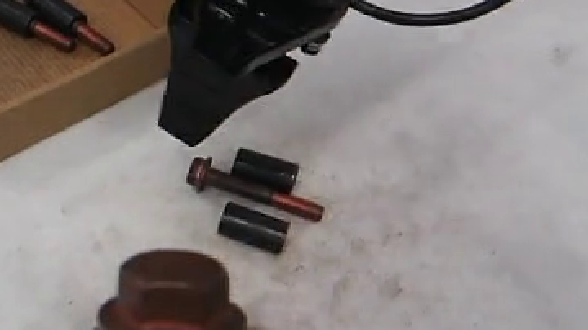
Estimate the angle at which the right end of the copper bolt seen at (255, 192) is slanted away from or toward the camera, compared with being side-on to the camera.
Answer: 0°
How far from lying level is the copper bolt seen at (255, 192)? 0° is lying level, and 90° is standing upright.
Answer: 4°
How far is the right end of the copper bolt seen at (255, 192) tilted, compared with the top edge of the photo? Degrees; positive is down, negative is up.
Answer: 18
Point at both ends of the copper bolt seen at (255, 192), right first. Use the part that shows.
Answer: (323, 215) and (189, 170)
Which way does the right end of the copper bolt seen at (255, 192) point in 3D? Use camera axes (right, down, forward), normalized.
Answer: [0.95, 0.31, 0.03]
